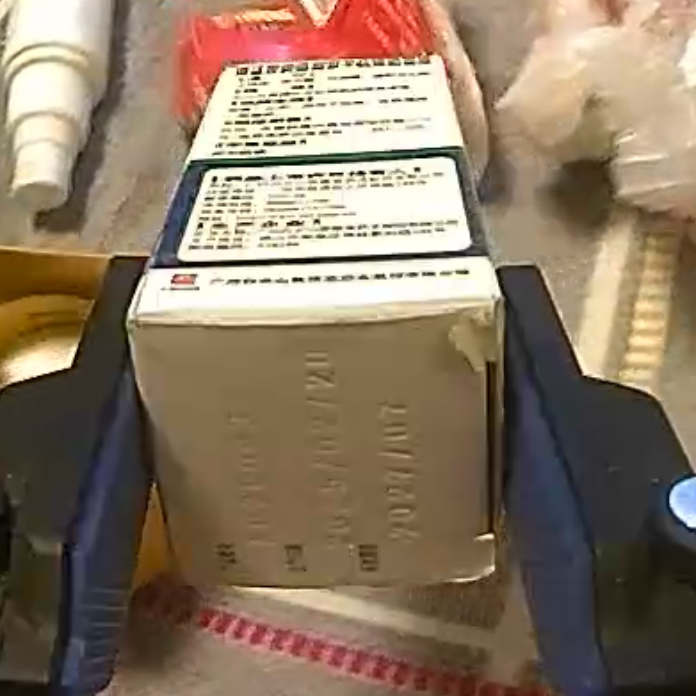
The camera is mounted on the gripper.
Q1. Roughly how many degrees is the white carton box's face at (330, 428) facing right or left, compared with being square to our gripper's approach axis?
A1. Left by 3°

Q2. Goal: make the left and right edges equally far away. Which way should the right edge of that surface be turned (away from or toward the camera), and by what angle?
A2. Turn it away from the camera by 3°

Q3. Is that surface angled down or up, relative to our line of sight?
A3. Down

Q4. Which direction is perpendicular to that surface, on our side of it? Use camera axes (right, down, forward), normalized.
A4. x=-0.03, y=0.50, z=-0.86

